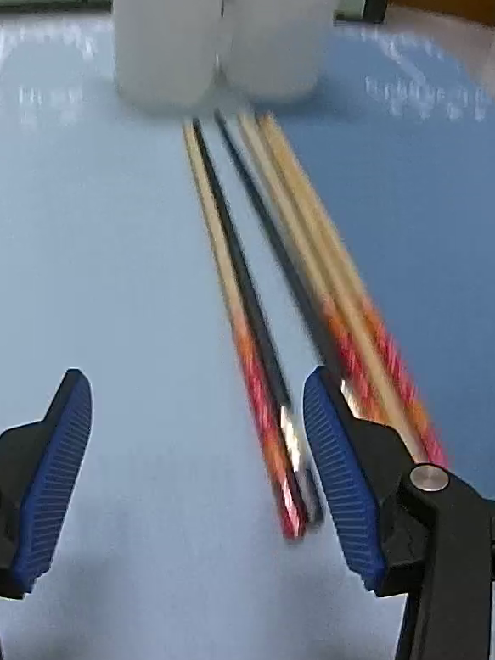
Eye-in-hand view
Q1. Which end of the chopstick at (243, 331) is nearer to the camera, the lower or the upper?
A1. The lower end

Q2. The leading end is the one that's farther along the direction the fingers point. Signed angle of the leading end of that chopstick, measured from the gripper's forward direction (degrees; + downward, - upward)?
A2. -28

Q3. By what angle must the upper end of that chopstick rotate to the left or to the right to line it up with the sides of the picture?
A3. Turn it to the right by 14 degrees

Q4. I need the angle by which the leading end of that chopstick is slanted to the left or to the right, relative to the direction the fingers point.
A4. To the left by 9 degrees

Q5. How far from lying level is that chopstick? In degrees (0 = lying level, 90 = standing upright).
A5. 1 degree

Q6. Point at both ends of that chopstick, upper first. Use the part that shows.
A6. (188, 121) and (295, 539)

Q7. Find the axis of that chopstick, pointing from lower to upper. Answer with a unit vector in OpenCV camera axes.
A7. (-0.21, -0.79, 0.58)

